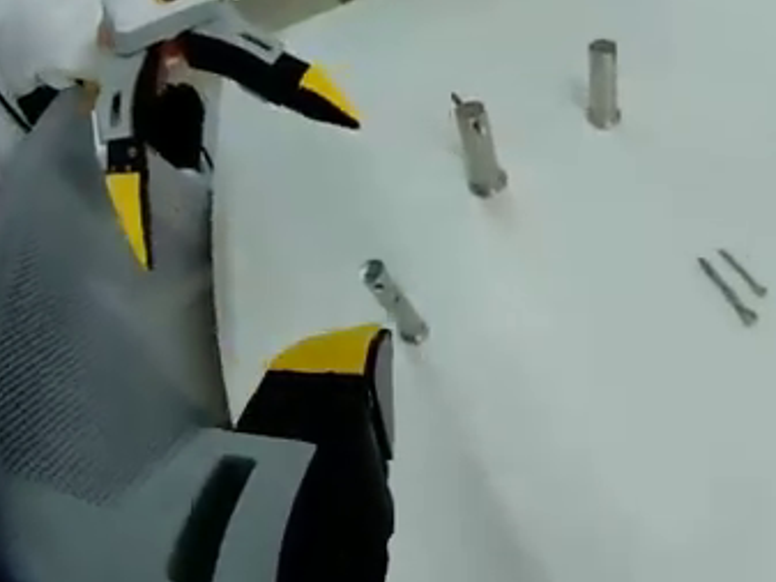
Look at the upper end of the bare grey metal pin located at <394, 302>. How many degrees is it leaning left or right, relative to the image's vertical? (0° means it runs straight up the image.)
Left by 35°

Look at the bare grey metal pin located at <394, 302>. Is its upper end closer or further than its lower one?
Closer

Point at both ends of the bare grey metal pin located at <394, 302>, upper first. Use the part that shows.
<367, 262> and <422, 341>

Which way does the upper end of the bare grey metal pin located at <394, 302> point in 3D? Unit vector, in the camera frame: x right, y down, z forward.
x=-0.35, y=-0.52, z=-0.78

